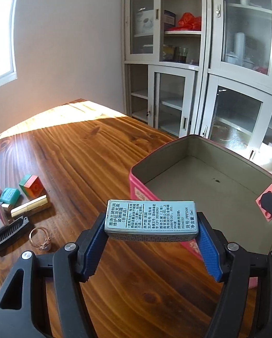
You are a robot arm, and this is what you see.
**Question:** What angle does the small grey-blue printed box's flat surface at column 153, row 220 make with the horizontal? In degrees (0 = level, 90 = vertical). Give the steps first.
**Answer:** Normal (right, down, forward): (-0.08, -0.65, -0.76)
Up: (-0.04, -0.75, -0.66)
Result: 9 deg.

